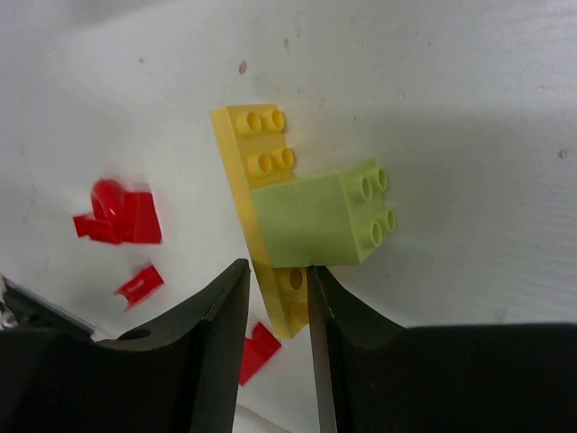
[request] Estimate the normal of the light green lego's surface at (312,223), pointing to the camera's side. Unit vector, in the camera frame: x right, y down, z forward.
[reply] (-0.52, 0.30, -0.80)
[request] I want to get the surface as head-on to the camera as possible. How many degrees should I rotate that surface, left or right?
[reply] Turn it 29 degrees right
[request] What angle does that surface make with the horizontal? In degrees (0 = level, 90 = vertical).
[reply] 1 degree
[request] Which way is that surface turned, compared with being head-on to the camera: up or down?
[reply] Down
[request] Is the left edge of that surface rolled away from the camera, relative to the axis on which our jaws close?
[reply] Yes
